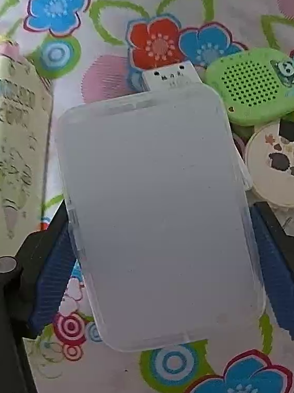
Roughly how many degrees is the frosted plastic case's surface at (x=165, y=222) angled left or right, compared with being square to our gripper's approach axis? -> 1° left
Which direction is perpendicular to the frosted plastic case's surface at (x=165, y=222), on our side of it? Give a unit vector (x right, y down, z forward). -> x=-0.05, y=0.05, z=-1.00
